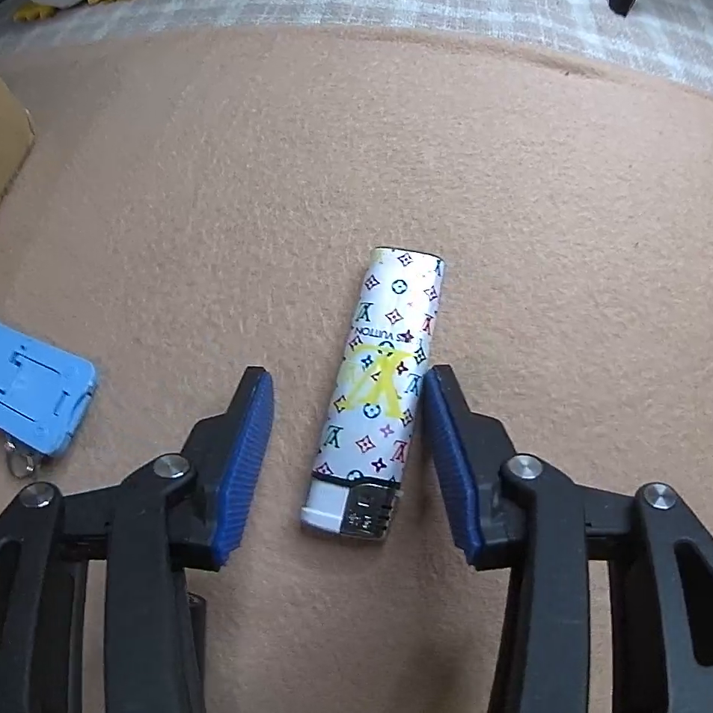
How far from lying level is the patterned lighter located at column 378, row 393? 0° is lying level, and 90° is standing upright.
1°.
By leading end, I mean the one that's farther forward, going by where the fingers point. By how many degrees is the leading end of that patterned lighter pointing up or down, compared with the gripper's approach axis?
Up by 51°.
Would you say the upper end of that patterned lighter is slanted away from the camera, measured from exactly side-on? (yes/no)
Yes.
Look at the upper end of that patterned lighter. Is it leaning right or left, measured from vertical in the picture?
Right.
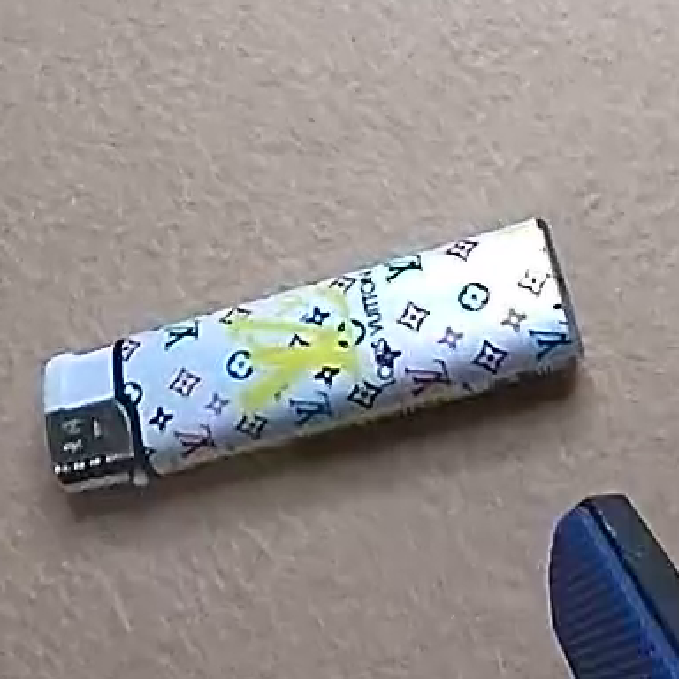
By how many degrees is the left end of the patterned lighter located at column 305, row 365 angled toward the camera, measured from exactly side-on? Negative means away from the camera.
-14
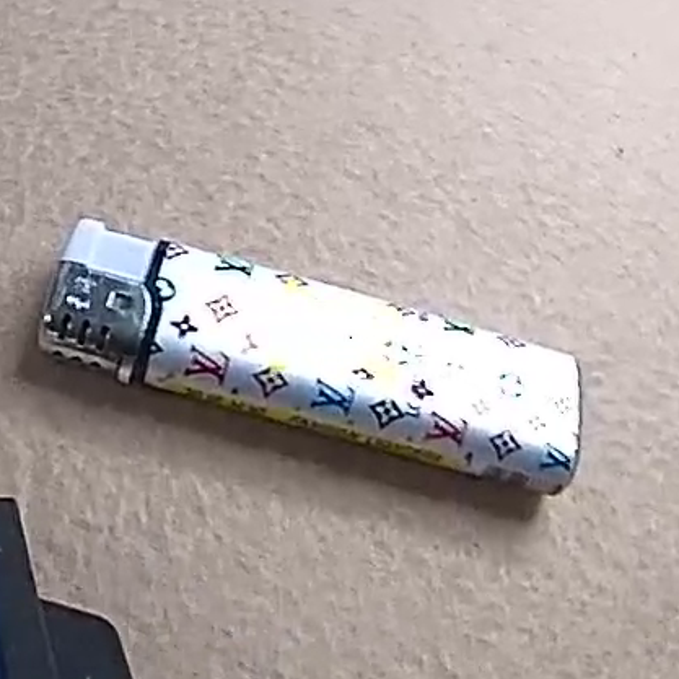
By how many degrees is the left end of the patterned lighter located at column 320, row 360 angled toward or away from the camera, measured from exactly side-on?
Toward by 7°.
